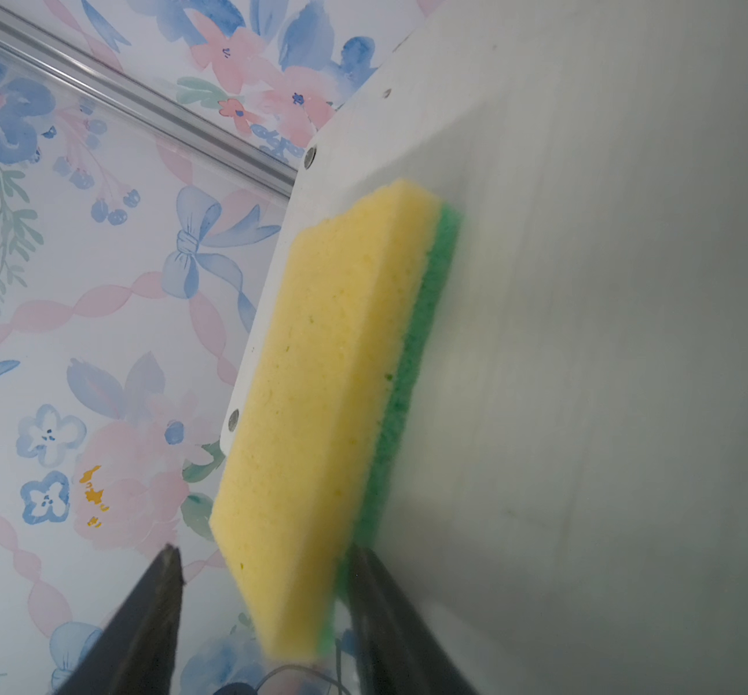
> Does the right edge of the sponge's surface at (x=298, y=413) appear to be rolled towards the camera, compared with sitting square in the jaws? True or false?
True.
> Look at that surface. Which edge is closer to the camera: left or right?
Right.
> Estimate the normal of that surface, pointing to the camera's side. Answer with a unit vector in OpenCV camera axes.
x=-0.73, y=-0.30, z=-0.61
